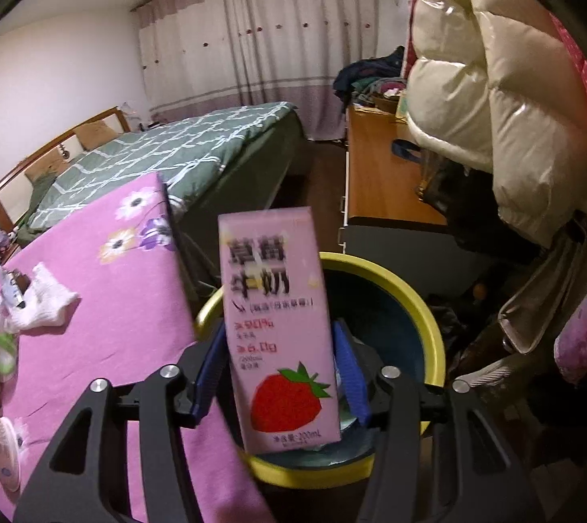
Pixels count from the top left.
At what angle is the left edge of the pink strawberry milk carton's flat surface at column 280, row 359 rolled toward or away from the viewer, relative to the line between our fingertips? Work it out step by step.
Normal (right, down, forward): [0.04, -0.23, -0.97]
Line between the fingertips: [1.00, 0.00, 0.06]
Result: away from the viewer by 1°
